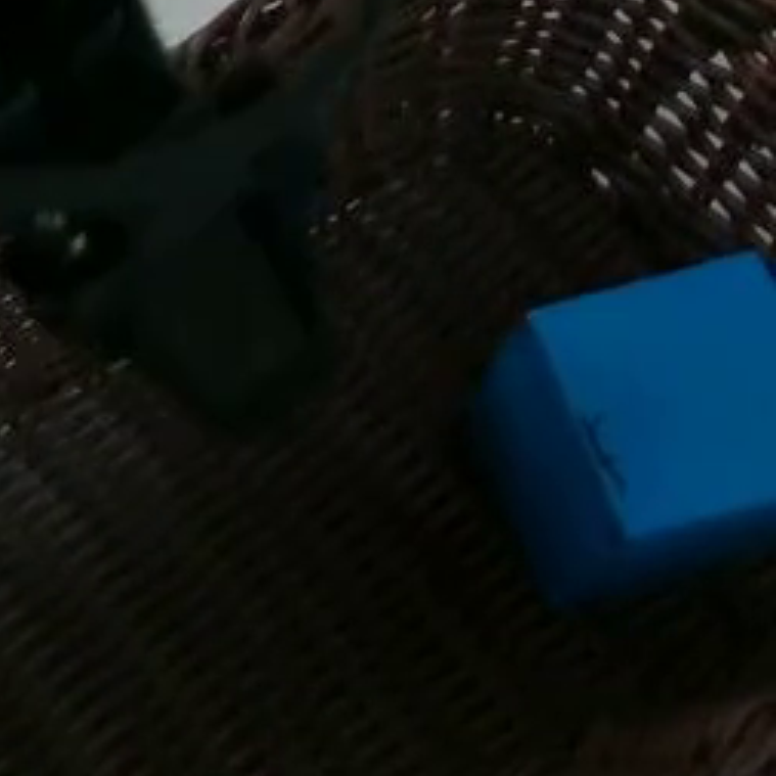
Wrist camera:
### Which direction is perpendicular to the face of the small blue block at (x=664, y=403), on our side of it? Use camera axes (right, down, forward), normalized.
x=0.22, y=-0.37, z=-0.90

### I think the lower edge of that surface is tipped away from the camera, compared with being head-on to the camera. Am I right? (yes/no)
no

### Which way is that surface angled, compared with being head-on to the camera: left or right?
right

